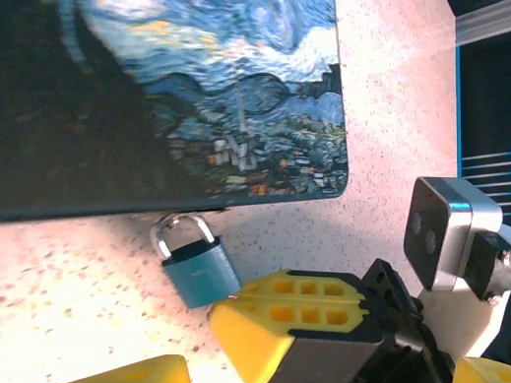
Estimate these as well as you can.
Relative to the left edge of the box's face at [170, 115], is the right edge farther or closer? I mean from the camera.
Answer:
farther
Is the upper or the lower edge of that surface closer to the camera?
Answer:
the lower edge
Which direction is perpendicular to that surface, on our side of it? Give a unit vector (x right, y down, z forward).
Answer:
x=0.73, y=-0.10, z=-0.68
